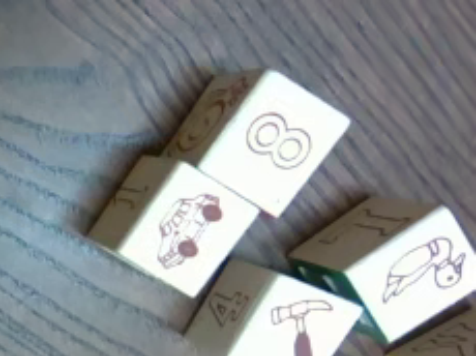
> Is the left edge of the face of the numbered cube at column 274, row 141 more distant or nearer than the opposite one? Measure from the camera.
nearer
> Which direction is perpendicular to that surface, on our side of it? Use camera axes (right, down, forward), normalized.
x=0.49, y=0.10, z=-0.87
